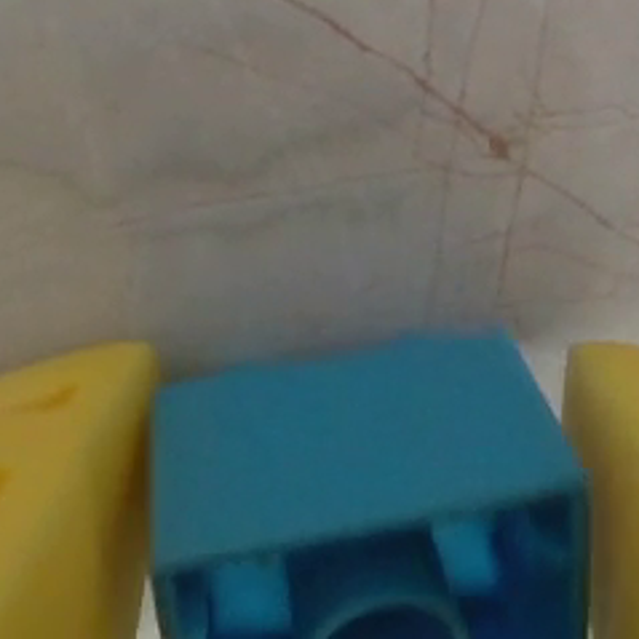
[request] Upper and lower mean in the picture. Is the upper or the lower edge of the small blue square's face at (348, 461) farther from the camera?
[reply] The upper edge.
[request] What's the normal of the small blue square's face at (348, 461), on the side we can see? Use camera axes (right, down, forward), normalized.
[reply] x=-0.05, y=-0.85, z=-0.52
